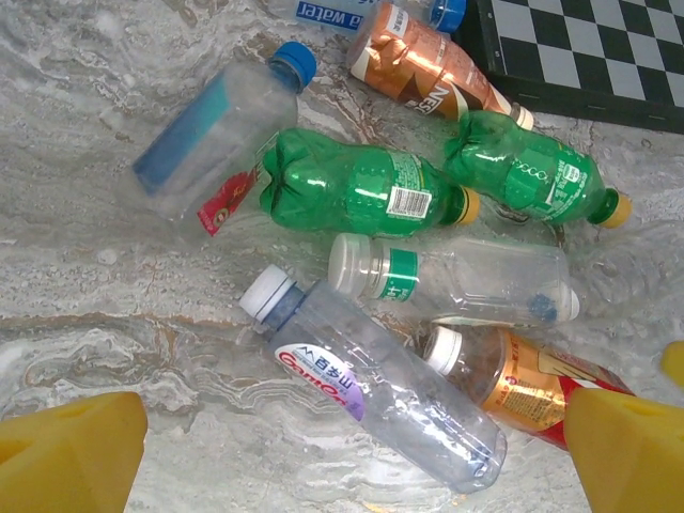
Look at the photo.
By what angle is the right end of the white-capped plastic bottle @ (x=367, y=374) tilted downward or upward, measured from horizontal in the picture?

40° downward.

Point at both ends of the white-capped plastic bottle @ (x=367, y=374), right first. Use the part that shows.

(x=494, y=480) and (x=255, y=281)

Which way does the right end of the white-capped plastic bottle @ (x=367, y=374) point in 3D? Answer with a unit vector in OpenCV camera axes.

x=0.76, y=0.65, z=0.07

